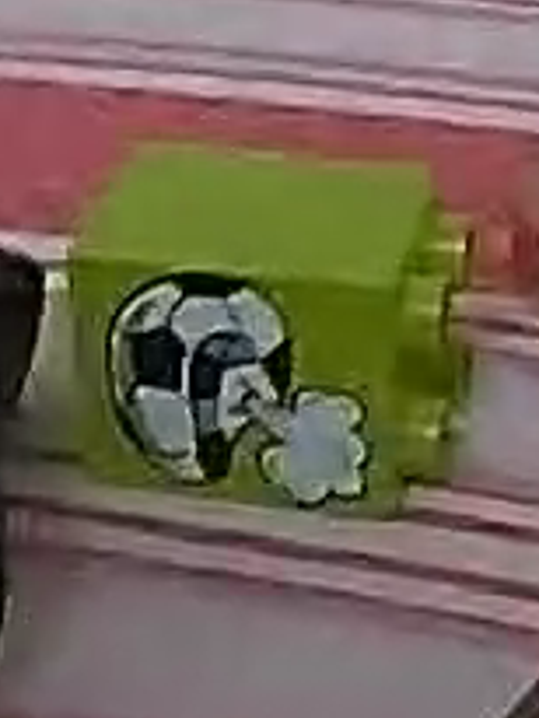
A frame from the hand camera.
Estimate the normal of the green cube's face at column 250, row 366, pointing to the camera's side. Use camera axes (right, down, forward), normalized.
x=-0.24, y=0.45, z=-0.86

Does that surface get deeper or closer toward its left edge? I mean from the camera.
Deeper

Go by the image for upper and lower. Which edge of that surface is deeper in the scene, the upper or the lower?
Lower

